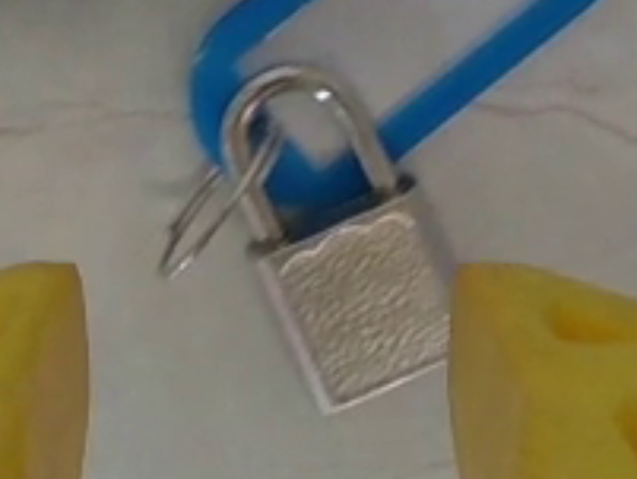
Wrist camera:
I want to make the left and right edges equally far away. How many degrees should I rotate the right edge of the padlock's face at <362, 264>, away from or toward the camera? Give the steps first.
Normal (right, down, forward): [0.12, 0.38, -0.92]
Result: turn it toward the camera by 10°
